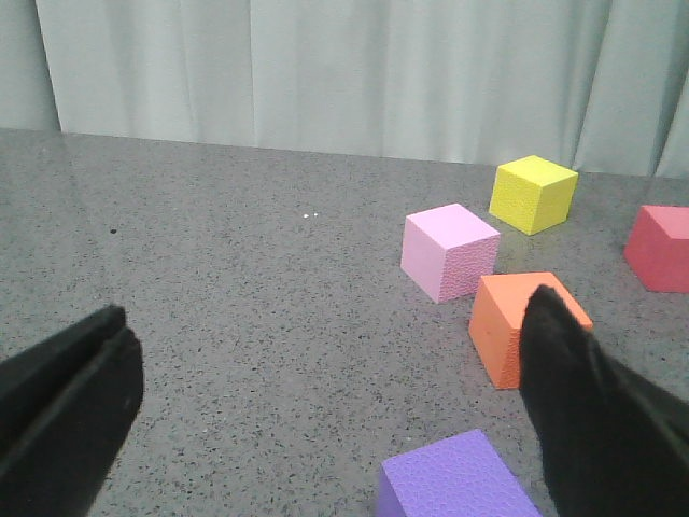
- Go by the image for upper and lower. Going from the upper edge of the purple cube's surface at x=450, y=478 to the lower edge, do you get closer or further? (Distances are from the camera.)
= Closer
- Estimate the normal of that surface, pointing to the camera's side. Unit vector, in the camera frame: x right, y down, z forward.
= x=0.02, y=-0.82, z=-0.57
